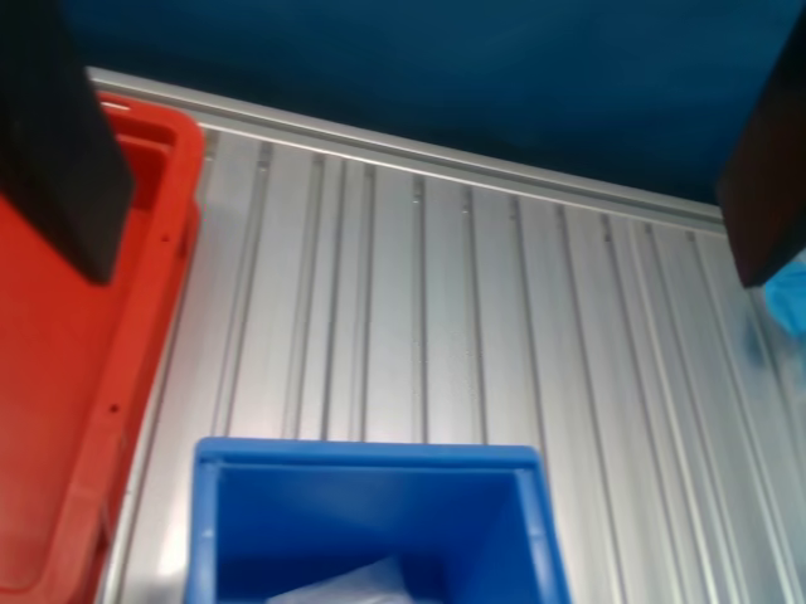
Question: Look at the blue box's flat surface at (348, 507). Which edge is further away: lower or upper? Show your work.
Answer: Normal (right, down, forward): x=0.10, y=0.80, z=-0.60
Result: lower

